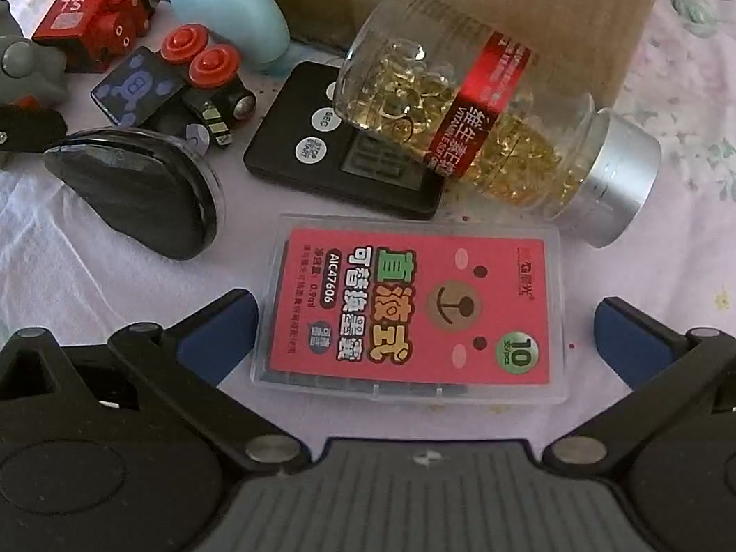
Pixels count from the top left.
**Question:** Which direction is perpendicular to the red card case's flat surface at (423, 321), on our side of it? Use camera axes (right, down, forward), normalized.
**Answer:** x=-0.09, y=-0.38, z=-0.92

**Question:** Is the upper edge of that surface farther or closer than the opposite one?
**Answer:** farther

